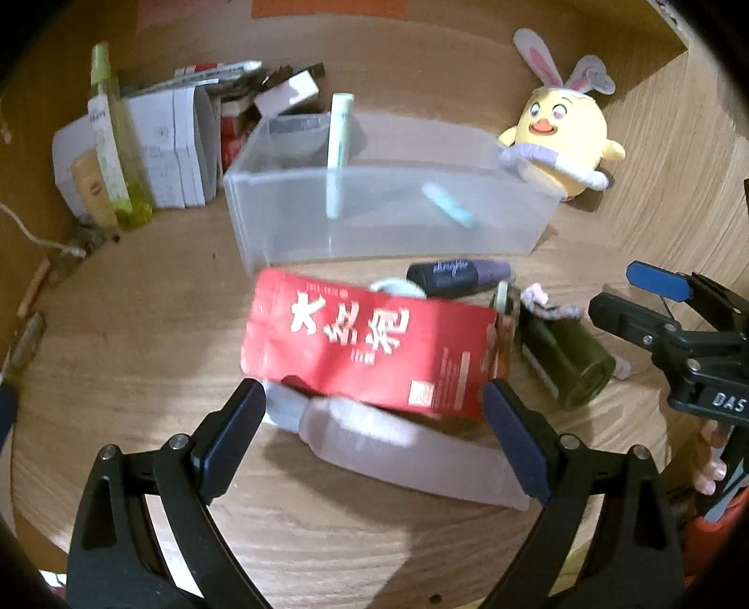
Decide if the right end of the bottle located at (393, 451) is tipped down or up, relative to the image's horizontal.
Down.

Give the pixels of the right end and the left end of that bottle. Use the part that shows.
(535, 485) and (258, 393)

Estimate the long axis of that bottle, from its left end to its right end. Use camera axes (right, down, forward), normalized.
(0.93, 0.37, -0.04)

